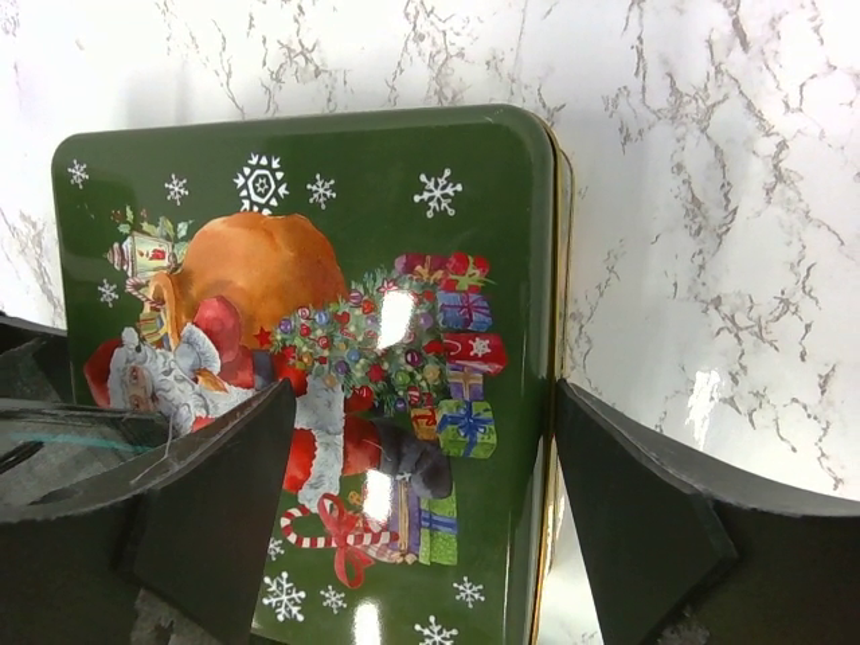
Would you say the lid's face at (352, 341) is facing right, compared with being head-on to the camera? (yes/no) No.
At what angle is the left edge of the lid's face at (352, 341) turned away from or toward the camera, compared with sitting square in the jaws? 19° away from the camera.
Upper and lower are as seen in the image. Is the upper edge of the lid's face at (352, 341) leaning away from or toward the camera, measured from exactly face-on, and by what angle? 11° toward the camera.
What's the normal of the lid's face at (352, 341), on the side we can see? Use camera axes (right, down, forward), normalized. (-0.31, 0.13, -0.94)
